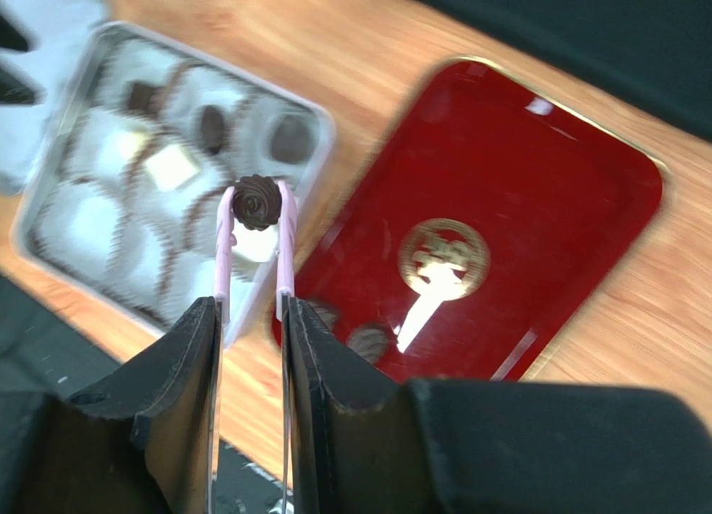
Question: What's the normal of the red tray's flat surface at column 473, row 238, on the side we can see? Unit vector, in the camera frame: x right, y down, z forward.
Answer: [-0.01, 0.05, -1.00]

